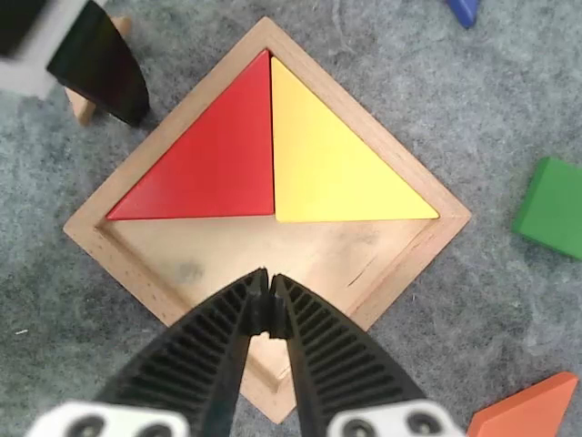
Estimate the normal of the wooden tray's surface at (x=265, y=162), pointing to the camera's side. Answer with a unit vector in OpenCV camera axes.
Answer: (0.02, 0.01, -1.00)
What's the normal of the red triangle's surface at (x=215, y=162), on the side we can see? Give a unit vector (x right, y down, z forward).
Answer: (0.02, 0.00, -1.00)
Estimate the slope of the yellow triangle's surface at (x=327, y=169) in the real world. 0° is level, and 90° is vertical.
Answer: 1 degree
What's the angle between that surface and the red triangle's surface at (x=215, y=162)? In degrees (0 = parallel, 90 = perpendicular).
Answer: 1 degree
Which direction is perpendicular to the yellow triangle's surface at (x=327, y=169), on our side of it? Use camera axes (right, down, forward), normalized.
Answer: (0.02, 0.01, -1.00)
